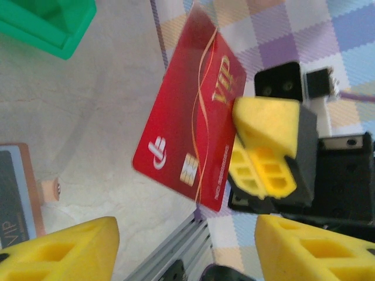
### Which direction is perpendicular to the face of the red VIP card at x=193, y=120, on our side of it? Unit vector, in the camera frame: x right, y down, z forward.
(0.75, -0.08, -0.66)

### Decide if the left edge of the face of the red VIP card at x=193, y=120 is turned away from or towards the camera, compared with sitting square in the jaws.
towards the camera

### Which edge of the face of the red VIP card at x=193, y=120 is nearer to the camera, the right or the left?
the left edge

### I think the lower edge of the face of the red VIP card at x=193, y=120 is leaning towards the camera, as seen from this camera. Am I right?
yes

